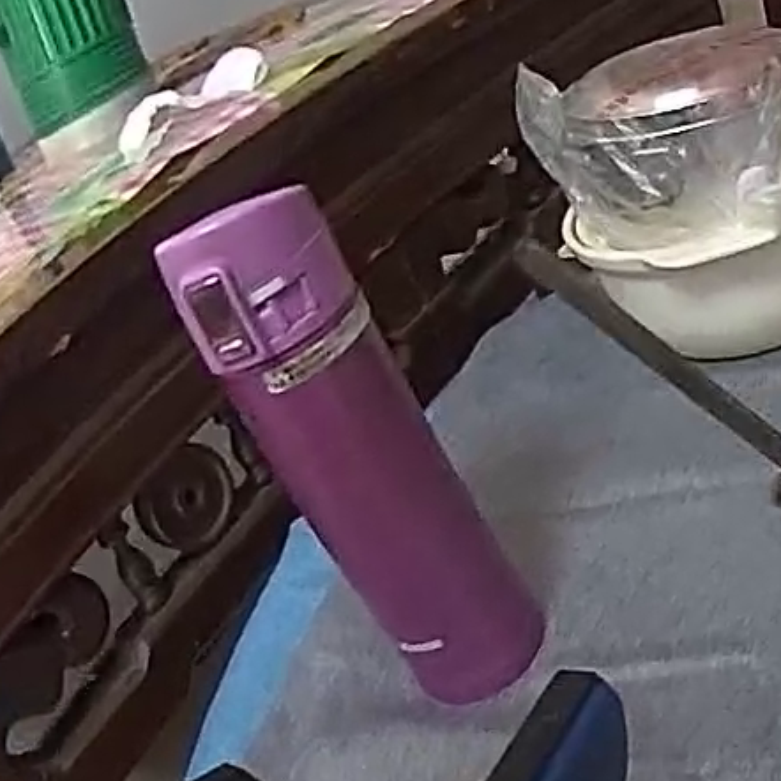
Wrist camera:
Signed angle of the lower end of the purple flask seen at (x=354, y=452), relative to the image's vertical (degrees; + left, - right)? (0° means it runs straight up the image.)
-30

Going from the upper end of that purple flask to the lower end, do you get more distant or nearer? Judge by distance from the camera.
More distant

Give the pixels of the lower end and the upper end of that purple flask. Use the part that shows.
(x=506, y=691) and (x=224, y=203)

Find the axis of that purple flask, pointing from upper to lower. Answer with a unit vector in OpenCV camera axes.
x=0.44, y=0.79, z=0.43

